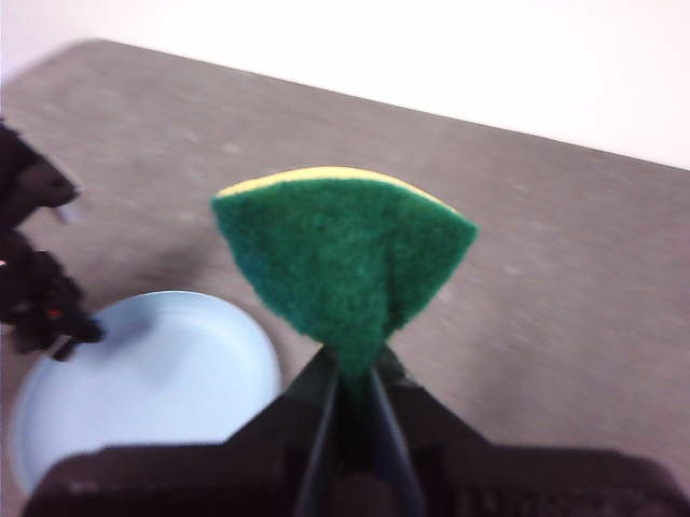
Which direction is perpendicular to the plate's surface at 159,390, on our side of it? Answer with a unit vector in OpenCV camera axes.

(0.06, -0.65, -0.76)

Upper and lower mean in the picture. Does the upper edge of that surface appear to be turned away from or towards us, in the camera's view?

away from us

